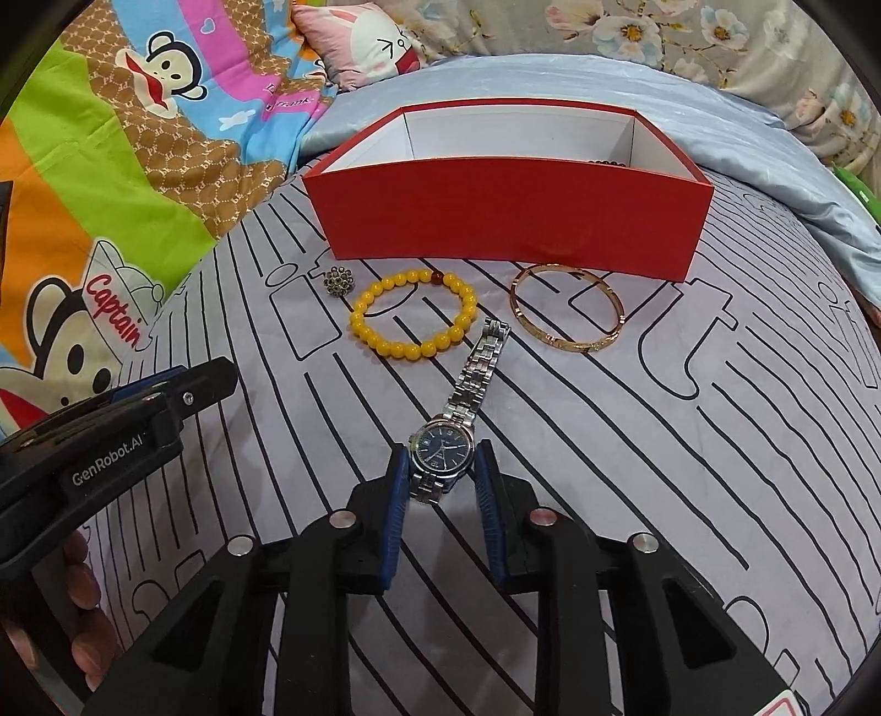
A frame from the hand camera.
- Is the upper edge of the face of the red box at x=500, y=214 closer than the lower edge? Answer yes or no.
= yes
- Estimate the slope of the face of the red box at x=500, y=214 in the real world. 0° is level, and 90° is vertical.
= 89°
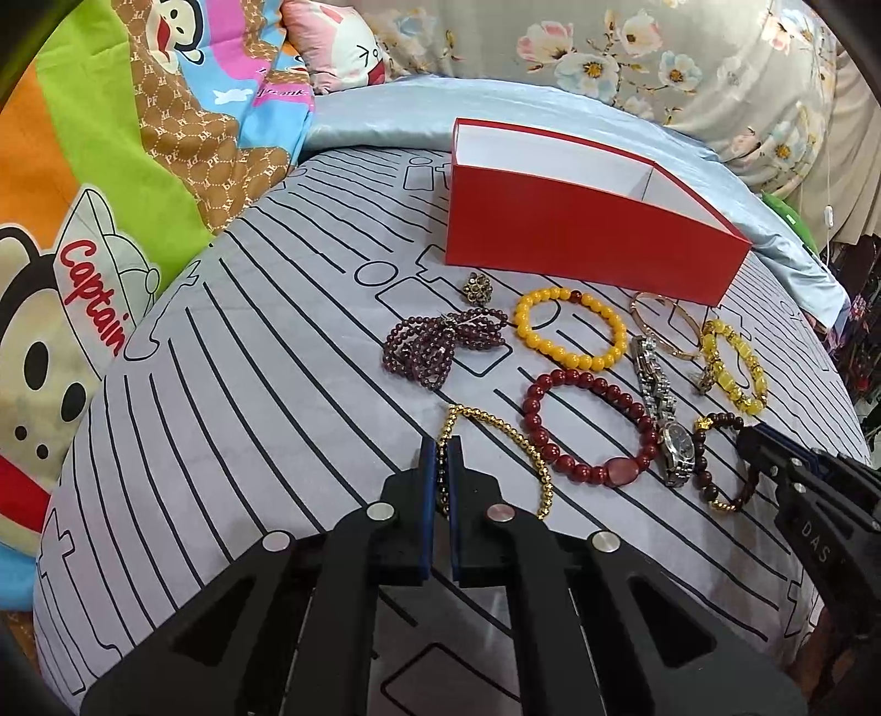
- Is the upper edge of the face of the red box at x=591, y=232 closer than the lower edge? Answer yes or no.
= yes
